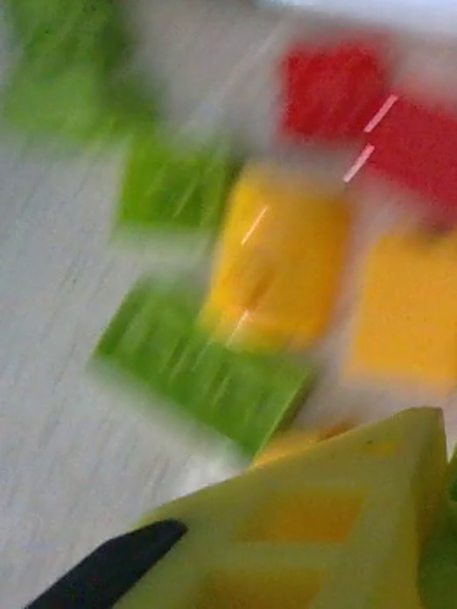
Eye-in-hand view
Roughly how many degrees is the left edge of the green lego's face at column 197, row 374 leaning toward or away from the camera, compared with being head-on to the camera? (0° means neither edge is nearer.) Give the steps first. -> Normal (right, down, forward): x=-0.47, y=-0.01, z=-0.88
Result: away by 30°
